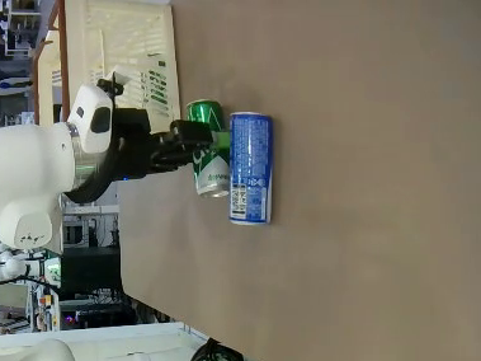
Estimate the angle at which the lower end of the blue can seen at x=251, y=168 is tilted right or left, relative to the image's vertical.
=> Right by 1 deg
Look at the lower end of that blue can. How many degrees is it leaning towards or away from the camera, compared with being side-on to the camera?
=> Towards the camera by 2 deg
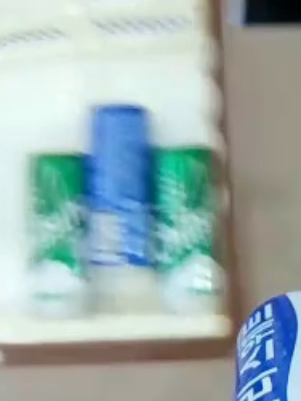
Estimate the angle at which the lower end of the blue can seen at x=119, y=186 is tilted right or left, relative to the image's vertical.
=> 0 deg
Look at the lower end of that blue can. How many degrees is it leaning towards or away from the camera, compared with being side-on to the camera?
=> Towards the camera by 7 deg
